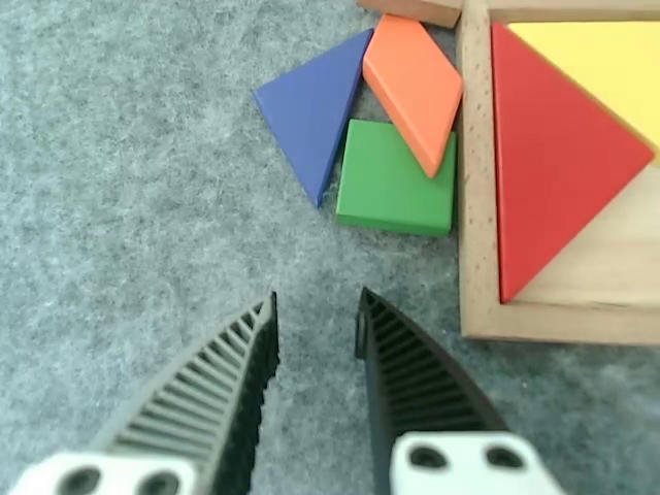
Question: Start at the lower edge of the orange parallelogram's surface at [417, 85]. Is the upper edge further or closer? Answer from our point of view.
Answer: further

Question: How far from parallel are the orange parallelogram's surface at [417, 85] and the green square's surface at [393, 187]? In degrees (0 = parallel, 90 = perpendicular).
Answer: 7°

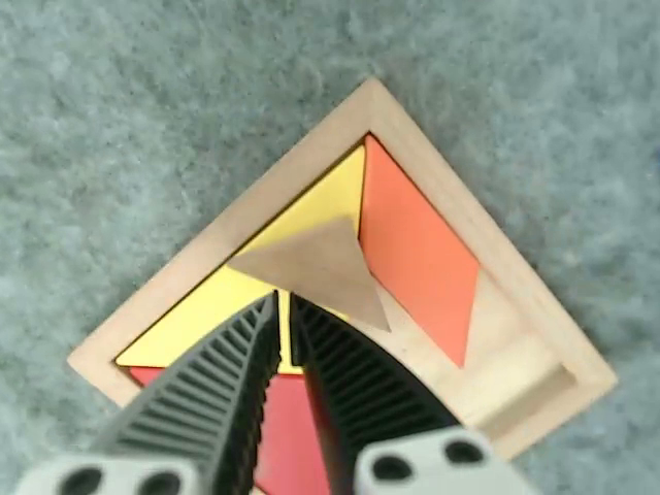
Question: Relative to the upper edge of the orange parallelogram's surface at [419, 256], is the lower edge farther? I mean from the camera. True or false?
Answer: true

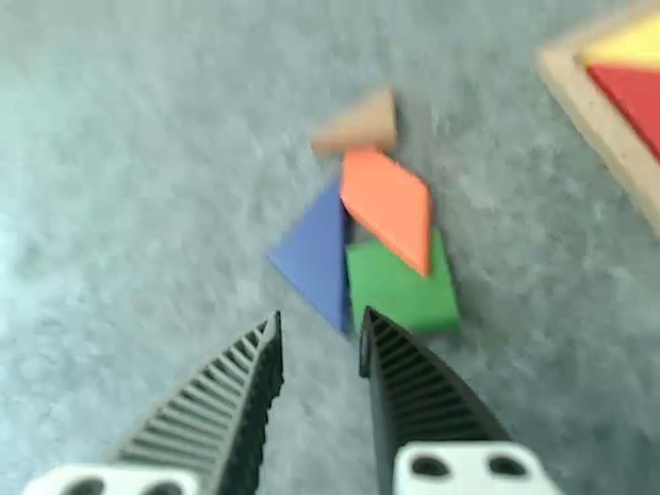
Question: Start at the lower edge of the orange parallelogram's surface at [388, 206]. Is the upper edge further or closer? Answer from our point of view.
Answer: further

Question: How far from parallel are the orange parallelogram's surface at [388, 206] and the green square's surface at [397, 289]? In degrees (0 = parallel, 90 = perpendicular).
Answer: 6°

